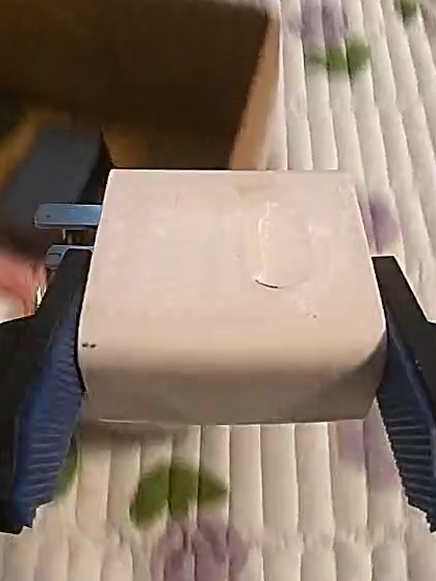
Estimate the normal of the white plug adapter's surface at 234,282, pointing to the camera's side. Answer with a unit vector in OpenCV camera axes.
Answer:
[-0.01, -0.58, -0.81]
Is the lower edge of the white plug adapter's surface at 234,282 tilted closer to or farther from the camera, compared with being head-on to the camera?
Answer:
Closer
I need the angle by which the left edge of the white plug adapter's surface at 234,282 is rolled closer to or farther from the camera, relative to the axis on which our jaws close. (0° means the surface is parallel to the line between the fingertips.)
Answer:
0°
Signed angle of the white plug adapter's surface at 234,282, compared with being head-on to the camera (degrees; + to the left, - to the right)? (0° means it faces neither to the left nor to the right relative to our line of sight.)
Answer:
-1
